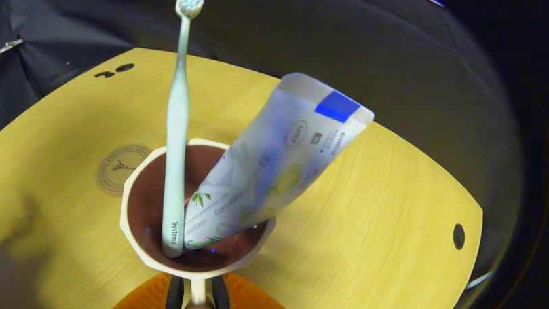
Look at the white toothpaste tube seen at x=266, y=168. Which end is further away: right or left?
the left end
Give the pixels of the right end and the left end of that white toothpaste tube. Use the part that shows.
x=342, y=87 and x=181, y=243
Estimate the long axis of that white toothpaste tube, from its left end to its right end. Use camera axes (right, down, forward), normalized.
[0.62, -0.70, -0.36]
